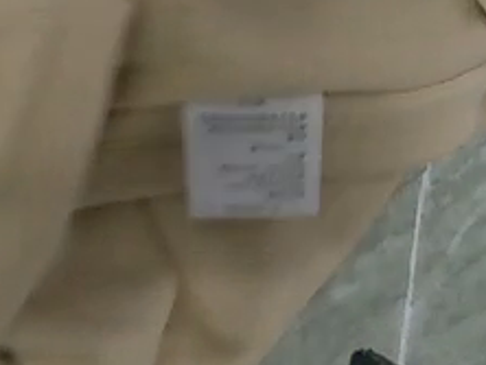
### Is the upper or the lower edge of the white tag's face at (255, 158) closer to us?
Upper.

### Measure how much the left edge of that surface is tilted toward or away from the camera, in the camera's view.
4 deg toward.

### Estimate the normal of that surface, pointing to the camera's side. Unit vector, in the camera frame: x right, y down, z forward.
(0.05, 0.47, -0.88)

